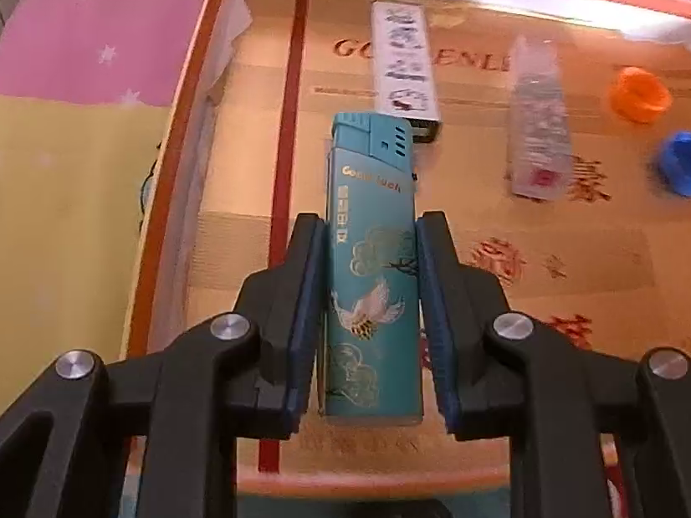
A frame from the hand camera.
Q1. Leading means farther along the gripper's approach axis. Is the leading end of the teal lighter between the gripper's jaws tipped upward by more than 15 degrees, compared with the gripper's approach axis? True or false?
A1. True

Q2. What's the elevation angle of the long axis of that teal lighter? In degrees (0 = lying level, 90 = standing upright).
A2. 4 degrees

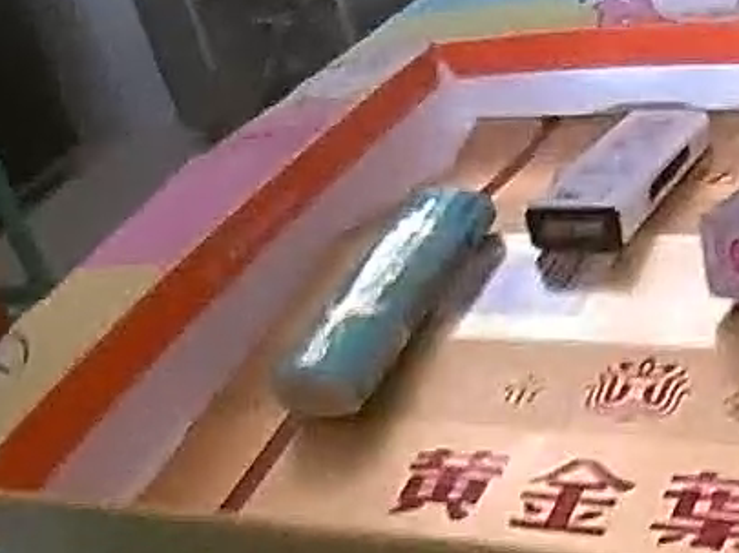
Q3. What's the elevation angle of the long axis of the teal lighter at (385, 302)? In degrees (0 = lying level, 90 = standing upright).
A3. 2 degrees

